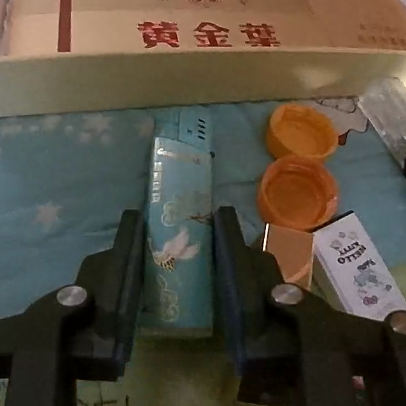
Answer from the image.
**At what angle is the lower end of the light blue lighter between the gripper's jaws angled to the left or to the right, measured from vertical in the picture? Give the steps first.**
Ends: lower [179, 338]; upper [177, 133]
Result: to the right by 1 degree

